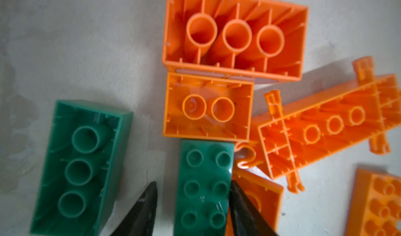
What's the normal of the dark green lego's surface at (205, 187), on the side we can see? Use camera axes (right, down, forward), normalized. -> [0.11, 0.08, -0.99]
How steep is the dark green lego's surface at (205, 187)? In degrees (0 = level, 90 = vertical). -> 4 degrees.
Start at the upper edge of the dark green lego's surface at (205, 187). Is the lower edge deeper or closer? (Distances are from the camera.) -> Deeper.
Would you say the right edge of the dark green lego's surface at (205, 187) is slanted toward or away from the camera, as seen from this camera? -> Away from the camera.
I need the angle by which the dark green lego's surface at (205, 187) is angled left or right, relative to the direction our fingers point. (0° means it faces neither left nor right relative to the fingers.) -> 2 degrees right.
